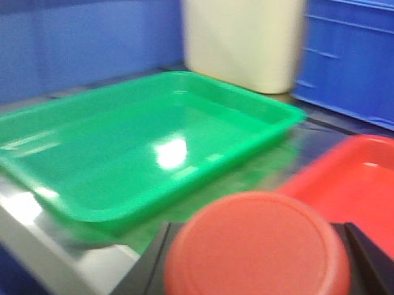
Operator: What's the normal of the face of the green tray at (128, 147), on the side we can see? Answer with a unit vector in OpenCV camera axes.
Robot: x=-0.02, y=-0.88, z=-0.47
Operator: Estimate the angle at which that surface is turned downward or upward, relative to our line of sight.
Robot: 62° up
